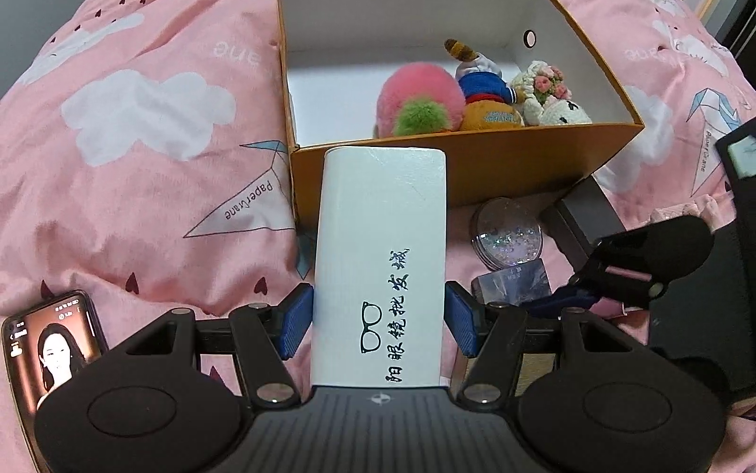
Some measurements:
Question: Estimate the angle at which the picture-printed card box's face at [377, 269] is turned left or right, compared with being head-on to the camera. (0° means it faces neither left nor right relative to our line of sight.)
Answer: left by 3 deg

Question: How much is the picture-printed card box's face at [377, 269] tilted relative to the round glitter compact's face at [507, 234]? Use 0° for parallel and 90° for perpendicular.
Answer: 18 deg

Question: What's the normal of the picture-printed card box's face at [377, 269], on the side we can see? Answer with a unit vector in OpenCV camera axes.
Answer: x=-0.06, y=-0.18, z=-0.98

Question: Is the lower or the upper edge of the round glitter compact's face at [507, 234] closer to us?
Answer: lower

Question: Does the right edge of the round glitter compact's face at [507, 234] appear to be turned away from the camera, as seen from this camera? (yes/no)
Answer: yes

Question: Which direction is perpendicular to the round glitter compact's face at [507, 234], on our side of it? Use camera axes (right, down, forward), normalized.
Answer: x=0.16, y=-0.41, z=-0.90

